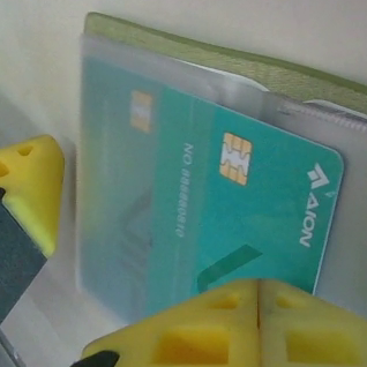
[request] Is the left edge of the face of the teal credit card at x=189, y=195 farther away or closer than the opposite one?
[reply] Farther away.
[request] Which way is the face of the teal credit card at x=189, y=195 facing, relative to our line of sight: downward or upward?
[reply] Down.
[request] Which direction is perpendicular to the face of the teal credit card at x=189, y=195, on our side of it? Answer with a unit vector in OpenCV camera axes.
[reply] x=-0.72, y=0.25, z=-0.65
